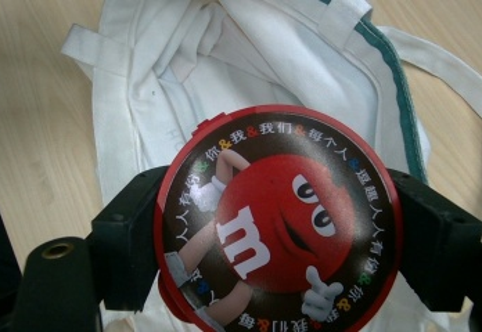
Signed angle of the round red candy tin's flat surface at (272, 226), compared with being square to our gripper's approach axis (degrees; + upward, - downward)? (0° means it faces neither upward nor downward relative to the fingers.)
23
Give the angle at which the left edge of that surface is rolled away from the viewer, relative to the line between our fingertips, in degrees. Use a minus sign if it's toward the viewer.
0
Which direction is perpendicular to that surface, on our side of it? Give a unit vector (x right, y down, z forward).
x=-0.01, y=-0.09, z=-1.00
